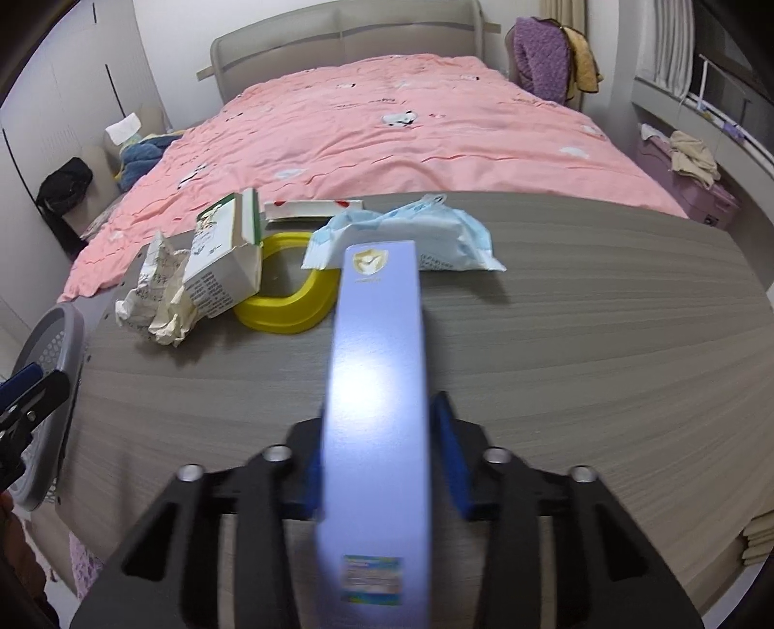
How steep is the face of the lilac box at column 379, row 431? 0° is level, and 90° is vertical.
2°.
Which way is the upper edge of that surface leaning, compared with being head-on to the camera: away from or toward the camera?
Away.
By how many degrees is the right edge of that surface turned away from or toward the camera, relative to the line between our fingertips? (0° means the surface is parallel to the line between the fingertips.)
Toward by 5°.
